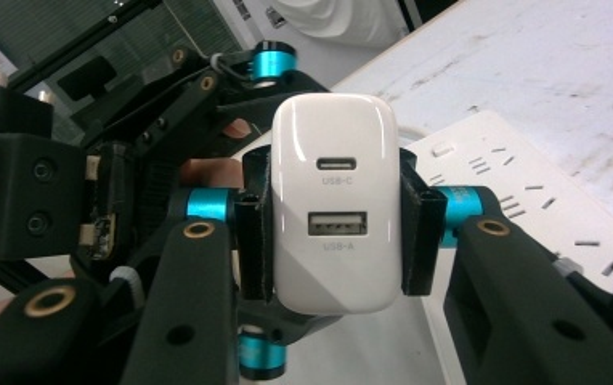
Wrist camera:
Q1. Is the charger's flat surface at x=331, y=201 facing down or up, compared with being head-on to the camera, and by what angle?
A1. 0 degrees

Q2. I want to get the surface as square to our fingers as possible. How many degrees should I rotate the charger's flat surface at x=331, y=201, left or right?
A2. Turn it 1 degree right

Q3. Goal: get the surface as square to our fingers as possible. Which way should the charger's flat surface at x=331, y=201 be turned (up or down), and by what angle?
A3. Turn it 19 degrees down

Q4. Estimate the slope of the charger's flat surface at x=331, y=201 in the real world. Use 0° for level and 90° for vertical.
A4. 62 degrees

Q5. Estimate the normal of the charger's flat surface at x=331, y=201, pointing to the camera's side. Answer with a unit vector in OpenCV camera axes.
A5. x=0.01, y=-0.02, z=-1.00

